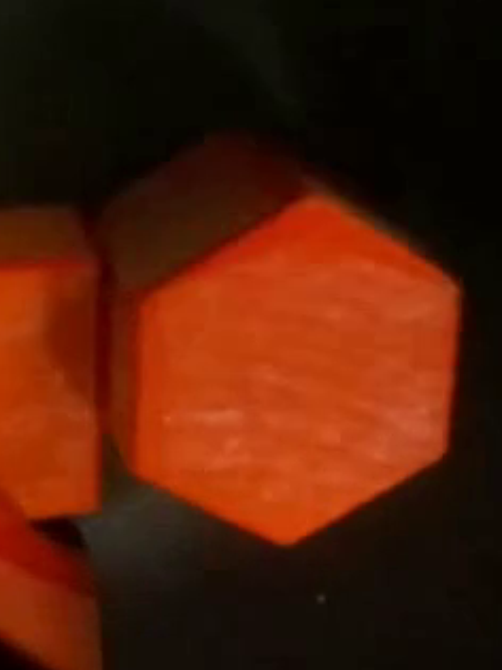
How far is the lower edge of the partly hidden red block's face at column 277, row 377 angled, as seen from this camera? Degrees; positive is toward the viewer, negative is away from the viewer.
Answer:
-23
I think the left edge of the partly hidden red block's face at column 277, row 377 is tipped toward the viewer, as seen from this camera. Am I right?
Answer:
yes
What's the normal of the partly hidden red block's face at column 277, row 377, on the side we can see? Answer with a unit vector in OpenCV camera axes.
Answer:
[0.18, 0.37, -0.91]
